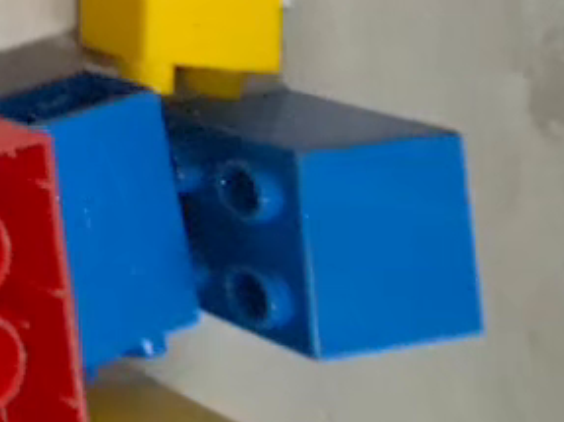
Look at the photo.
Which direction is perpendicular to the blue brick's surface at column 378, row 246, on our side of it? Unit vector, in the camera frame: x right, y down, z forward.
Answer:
[0.74, 0.19, -0.64]
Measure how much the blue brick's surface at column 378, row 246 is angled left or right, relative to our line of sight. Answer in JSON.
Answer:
{"direction": "right", "degrees": 52}
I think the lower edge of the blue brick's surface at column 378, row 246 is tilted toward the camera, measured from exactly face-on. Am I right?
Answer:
no
